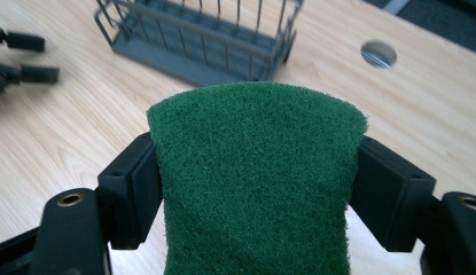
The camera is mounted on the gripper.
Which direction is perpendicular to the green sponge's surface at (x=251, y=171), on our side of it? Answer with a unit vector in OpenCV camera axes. (0.02, -0.08, -1.00)
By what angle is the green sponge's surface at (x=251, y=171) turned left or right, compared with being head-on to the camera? 4 degrees right
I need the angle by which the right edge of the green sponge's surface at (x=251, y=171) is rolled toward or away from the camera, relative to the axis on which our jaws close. 0 degrees
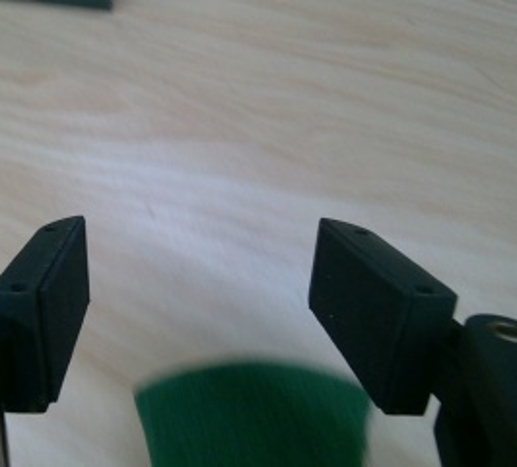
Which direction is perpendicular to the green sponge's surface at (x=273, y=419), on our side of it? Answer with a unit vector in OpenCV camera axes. (0.14, -0.41, -0.90)
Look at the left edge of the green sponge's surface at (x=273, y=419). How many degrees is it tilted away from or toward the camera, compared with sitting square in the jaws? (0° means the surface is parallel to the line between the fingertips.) 3 degrees away
